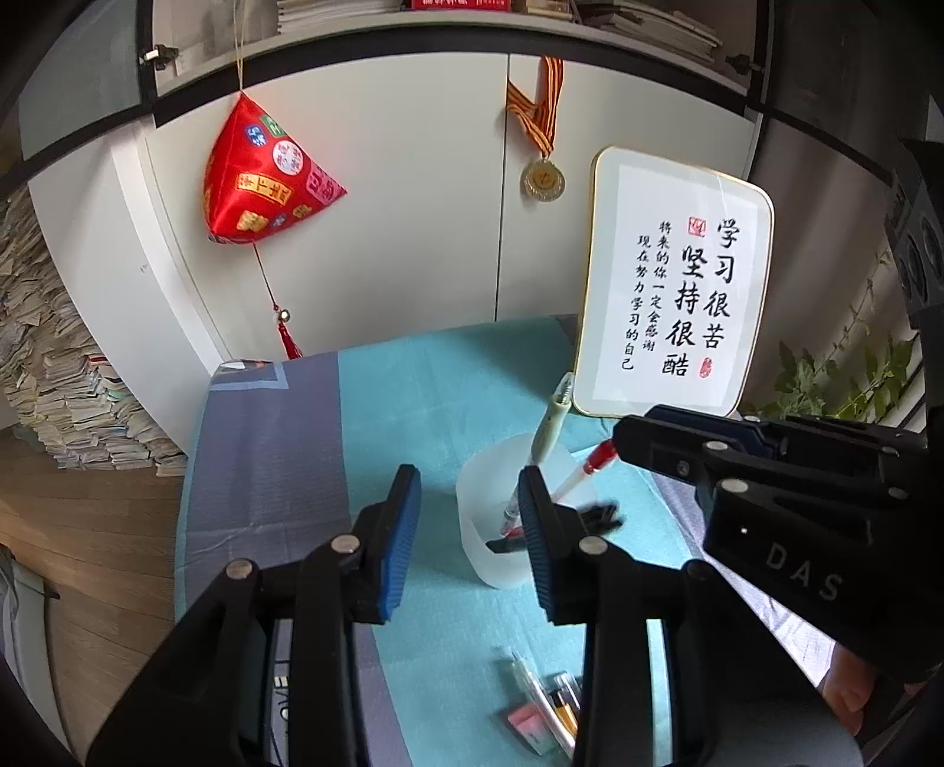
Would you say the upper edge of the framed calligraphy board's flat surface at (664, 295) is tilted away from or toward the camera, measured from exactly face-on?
Toward the camera.
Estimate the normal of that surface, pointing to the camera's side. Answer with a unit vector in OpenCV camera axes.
x=-0.07, y=0.40, z=-0.92
